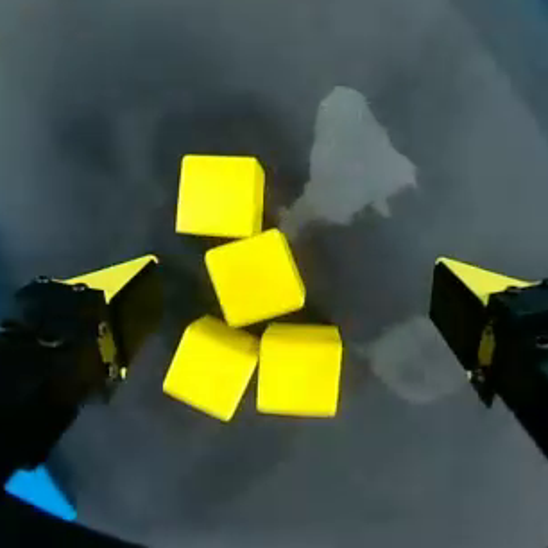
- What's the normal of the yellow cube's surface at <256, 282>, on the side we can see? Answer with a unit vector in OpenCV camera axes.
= [-0.06, 0.08, -1.00]
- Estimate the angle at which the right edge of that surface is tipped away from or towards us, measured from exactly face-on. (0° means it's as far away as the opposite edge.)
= 6 deg towards us
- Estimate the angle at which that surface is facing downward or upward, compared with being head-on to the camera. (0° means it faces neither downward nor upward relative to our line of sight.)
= 6 deg downward
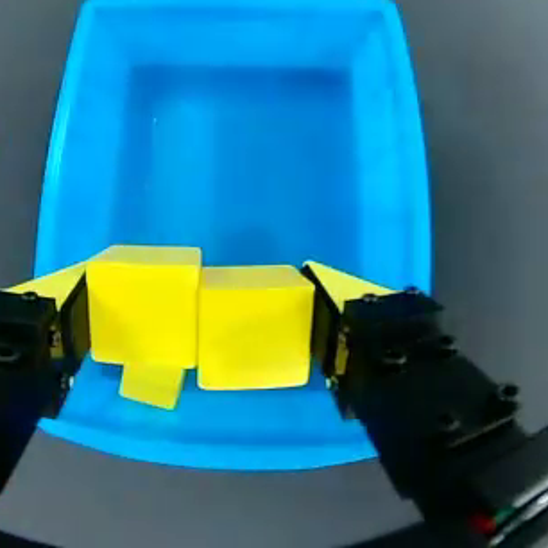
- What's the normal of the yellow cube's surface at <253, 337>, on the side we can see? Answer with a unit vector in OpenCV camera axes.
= [0.12, 0.22, -0.97]
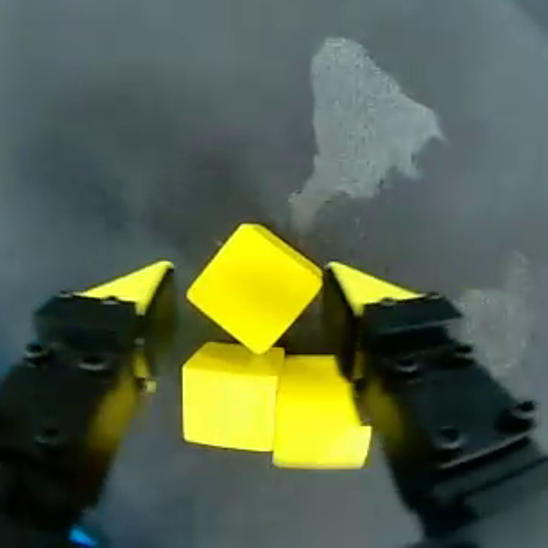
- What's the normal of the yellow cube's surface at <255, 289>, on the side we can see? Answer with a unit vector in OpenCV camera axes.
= [-0.11, 0.13, -0.99]
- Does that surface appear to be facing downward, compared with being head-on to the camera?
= yes
